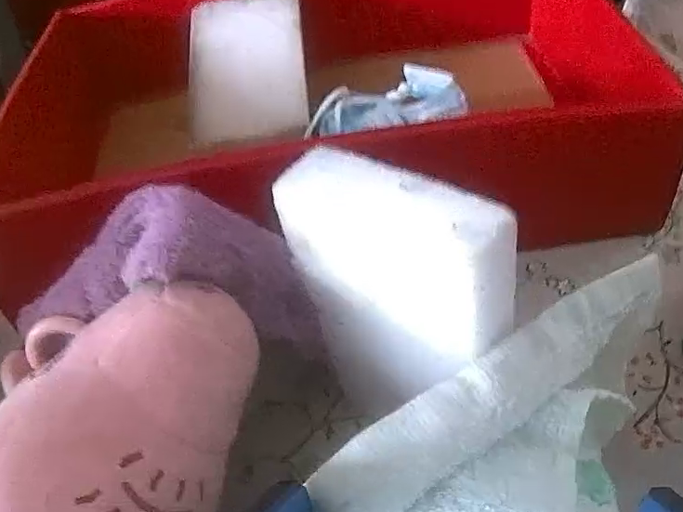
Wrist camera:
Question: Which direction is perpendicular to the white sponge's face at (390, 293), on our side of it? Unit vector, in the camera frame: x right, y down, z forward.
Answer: x=-0.59, y=0.57, z=-0.57

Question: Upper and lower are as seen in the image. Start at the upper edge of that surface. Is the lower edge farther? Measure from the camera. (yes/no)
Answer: yes

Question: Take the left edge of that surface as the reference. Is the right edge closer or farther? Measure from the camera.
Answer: closer

